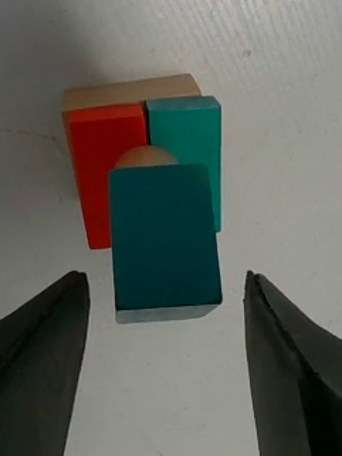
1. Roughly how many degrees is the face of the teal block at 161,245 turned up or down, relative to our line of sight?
up by 7°
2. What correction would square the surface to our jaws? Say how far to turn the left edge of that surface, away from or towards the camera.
0°
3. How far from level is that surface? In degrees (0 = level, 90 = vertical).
39°
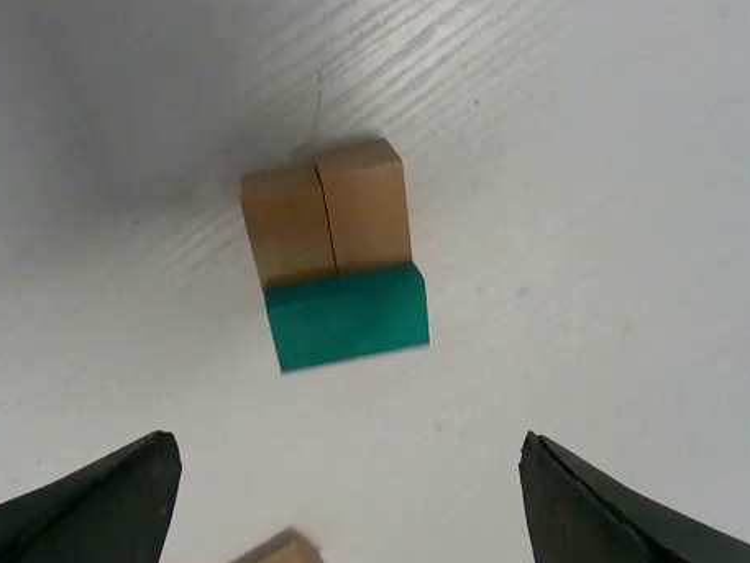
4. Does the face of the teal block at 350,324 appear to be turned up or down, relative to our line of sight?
down
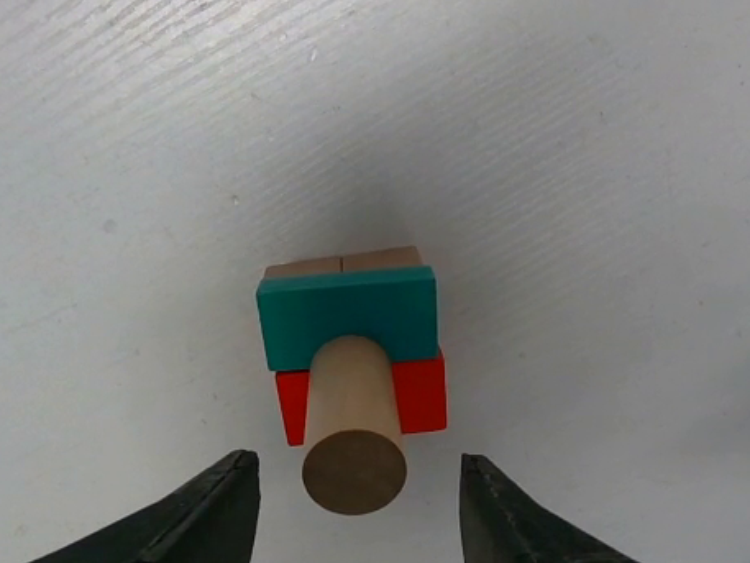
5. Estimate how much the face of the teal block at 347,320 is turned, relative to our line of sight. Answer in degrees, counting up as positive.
-22
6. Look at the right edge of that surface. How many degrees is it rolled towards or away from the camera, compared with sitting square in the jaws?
away by 4°
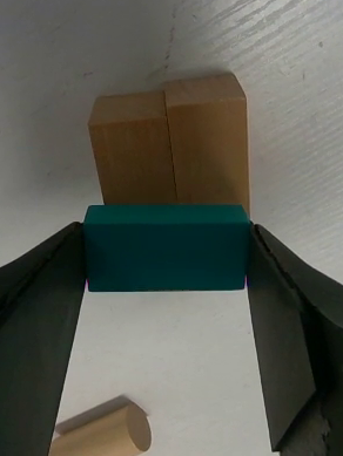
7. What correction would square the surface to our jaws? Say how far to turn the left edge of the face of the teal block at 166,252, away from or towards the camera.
turn it away from the camera by 3°
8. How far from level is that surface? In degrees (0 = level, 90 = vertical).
8°
